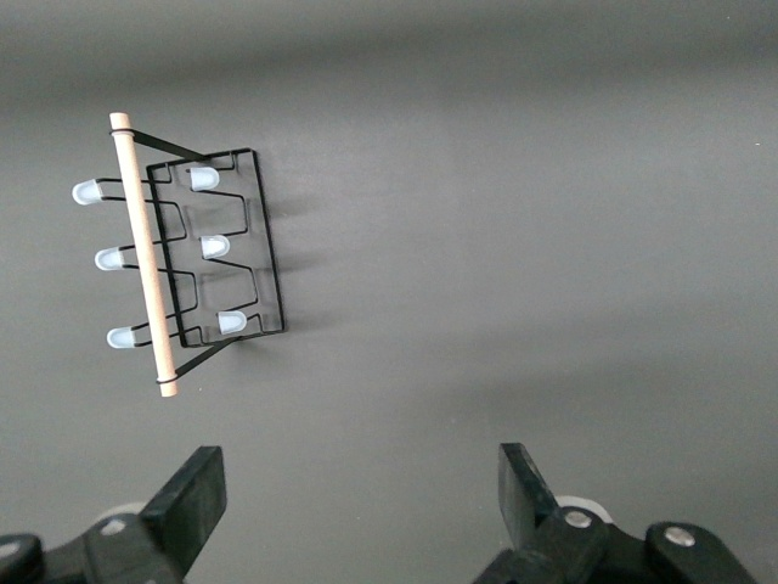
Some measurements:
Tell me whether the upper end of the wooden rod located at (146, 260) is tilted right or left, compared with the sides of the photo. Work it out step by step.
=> Ends: upper (120, 113); lower (172, 395)
Result: left
